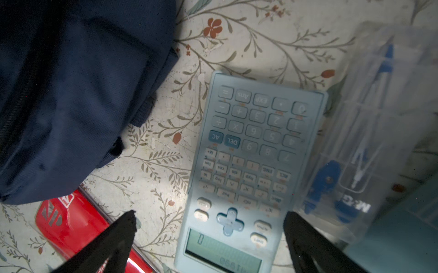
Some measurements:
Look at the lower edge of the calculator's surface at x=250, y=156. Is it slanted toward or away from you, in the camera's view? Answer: Away from me.
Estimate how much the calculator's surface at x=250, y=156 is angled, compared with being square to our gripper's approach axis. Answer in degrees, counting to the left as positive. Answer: 16
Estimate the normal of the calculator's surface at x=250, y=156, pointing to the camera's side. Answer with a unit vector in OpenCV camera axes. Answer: x=-0.20, y=0.10, z=-0.97
